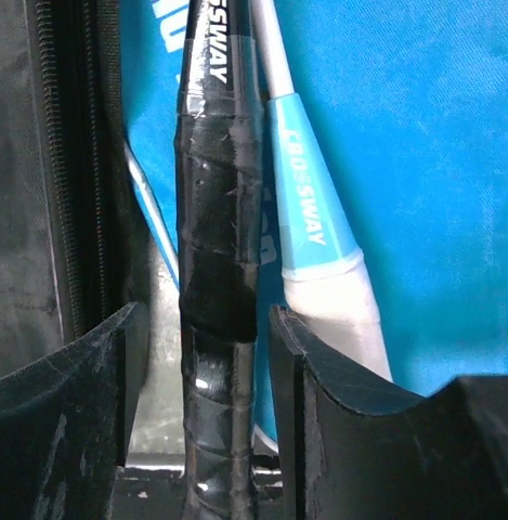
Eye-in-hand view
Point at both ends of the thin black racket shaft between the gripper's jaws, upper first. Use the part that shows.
x=223, y=0 and x=216, y=519
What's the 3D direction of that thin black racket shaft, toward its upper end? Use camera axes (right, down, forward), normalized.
[0.04, -0.93, -0.36]
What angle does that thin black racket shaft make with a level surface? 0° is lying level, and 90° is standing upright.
1°
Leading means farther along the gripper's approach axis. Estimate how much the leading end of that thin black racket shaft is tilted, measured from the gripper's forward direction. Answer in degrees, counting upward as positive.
61
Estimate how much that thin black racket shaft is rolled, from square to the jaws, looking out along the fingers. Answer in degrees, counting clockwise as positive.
1
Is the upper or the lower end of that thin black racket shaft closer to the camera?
the upper end
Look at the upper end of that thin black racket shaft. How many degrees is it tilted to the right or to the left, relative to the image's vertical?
to the right by 1°
